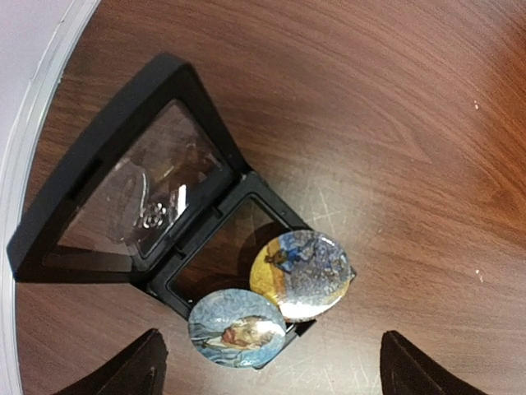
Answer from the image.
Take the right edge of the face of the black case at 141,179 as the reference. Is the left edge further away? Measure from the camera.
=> no
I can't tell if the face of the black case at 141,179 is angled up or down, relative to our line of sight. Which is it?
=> down
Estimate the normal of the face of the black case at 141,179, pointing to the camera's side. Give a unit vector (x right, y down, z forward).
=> [0.69, 0.68, -0.23]
